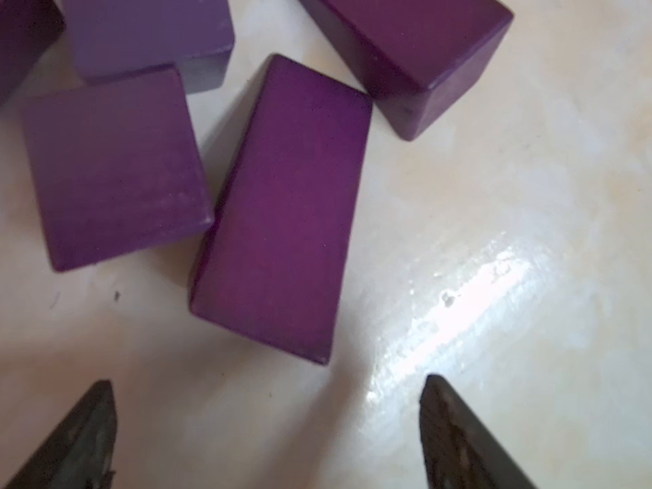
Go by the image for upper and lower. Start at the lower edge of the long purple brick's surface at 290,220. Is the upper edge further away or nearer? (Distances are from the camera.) further away
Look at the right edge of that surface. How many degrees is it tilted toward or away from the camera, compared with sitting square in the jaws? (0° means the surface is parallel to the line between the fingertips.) away by 12°
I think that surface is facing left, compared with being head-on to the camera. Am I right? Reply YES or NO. NO
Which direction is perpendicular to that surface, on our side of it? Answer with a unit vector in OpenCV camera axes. (0.32, -0.22, -0.92)
